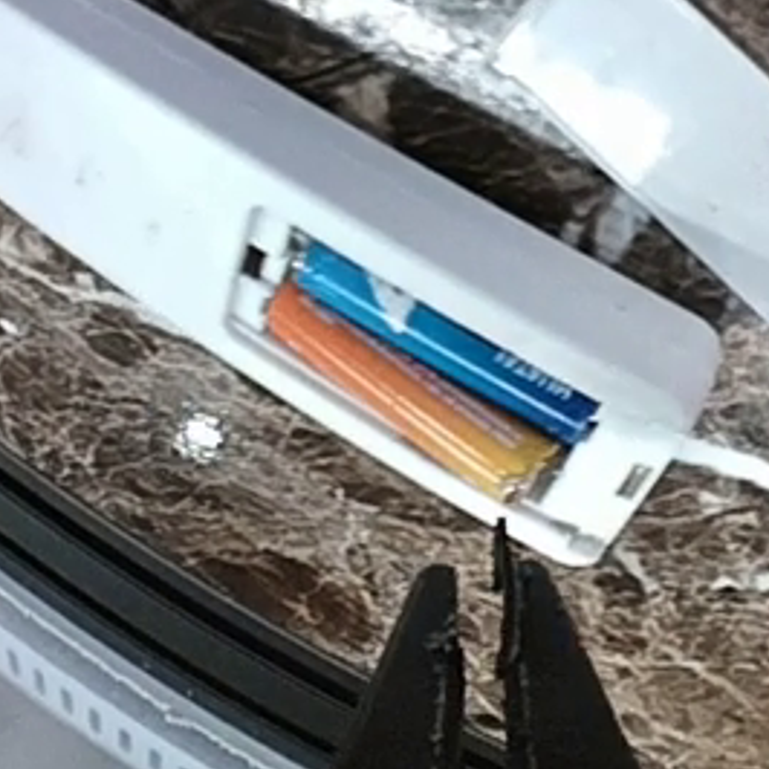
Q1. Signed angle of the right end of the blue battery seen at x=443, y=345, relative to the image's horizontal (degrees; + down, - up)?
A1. 29

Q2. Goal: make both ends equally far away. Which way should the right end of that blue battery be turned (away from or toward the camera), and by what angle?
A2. Turn it away from the camera by 7°

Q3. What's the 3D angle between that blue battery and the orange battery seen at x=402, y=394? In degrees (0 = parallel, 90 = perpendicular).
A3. 7°

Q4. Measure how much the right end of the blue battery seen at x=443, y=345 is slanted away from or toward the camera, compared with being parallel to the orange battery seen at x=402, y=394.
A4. Away from the camera by 6°

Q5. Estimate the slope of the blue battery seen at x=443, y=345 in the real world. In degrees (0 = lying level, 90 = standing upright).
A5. 1°

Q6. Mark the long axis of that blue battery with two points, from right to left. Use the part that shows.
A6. x=590, y=425 and x=297, y=261

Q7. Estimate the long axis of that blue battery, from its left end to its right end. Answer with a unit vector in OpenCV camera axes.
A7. (0.85, 0.50, -0.15)

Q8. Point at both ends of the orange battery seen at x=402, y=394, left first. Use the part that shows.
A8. x=269, y=302 and x=537, y=482

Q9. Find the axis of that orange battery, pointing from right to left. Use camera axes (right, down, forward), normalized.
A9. (-0.80, -0.55, 0.25)

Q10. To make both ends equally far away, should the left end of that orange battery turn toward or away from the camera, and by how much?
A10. Turn it toward the camera by 13°

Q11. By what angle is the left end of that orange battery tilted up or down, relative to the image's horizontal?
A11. Up by 34°

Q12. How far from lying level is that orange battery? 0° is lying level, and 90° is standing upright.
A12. 7°

